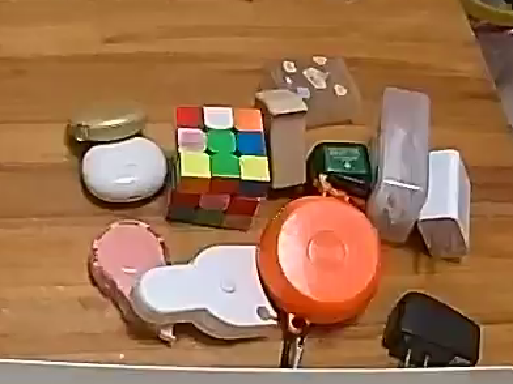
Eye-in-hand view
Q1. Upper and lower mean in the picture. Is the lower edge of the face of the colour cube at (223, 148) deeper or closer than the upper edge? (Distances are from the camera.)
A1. Closer.

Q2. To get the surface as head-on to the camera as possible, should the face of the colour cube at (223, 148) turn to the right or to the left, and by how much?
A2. Turn it 11 degrees left.

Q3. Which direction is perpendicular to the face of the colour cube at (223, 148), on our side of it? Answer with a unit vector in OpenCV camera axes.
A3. x=0.19, y=-0.54, z=-0.82

